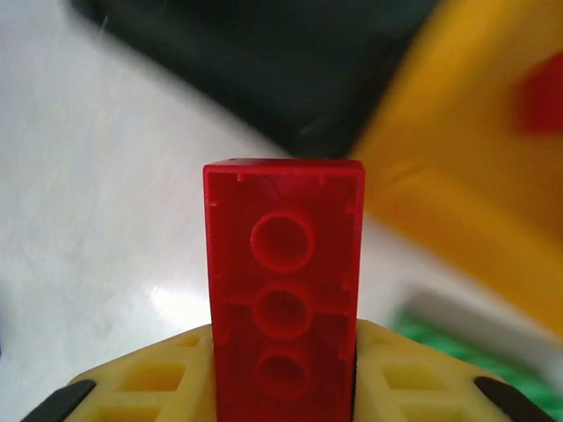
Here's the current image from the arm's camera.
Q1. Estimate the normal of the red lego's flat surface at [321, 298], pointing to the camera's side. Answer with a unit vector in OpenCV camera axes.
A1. x=-0.14, y=0.15, z=-0.98

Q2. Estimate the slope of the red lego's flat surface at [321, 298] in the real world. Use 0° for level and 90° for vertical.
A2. 5 deg.

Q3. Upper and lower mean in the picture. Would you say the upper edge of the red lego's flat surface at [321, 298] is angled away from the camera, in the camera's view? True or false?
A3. False.

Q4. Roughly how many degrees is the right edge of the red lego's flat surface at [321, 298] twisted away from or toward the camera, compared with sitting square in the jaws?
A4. Toward by 8 deg.

